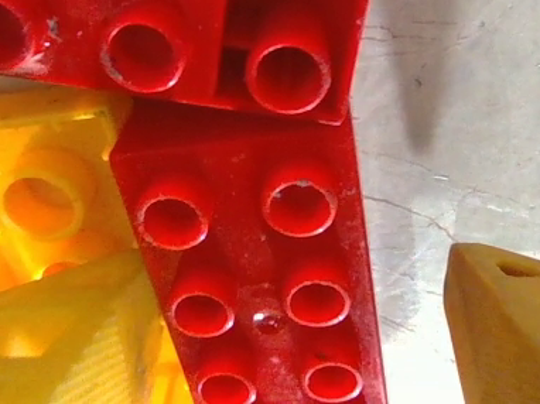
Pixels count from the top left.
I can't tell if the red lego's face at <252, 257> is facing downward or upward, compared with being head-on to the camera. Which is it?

Downward

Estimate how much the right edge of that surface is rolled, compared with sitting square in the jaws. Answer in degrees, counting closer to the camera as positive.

-1

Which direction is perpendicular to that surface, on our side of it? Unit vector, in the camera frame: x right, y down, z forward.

(-0.03, 0.60, -0.80)

